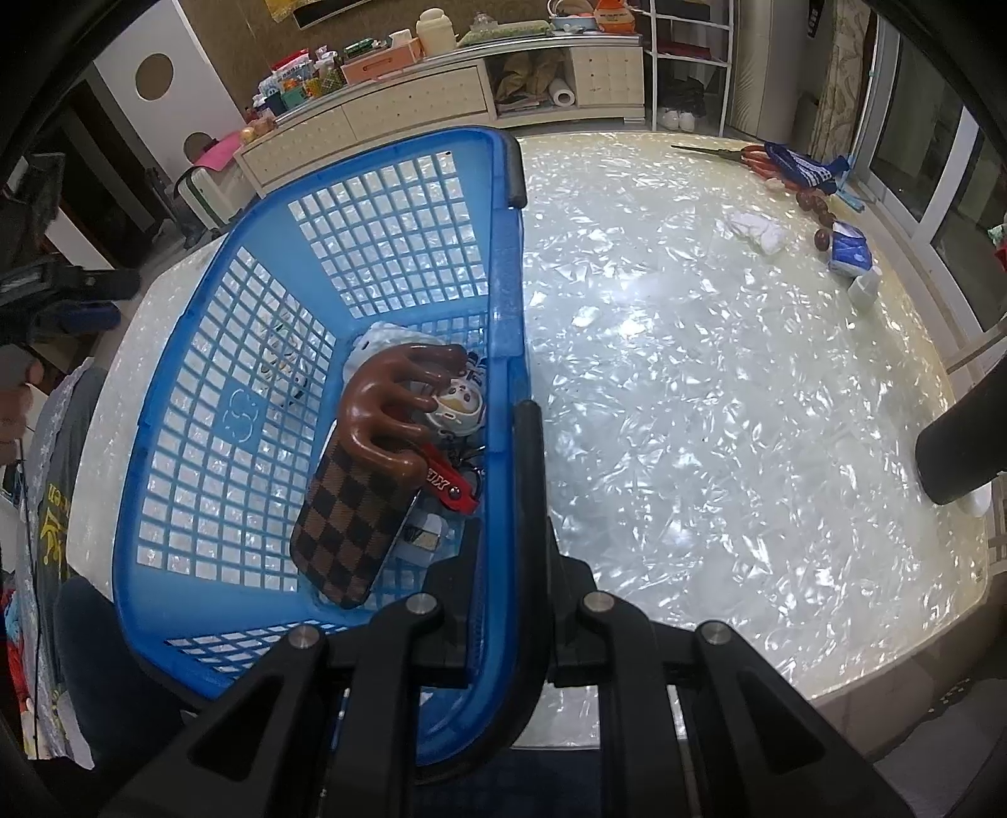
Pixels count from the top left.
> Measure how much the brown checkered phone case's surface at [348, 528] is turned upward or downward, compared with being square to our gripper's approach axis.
up by 18 degrees
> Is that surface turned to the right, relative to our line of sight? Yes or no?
no
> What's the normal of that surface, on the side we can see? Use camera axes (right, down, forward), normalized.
x=-0.18, y=-0.11, z=-0.98
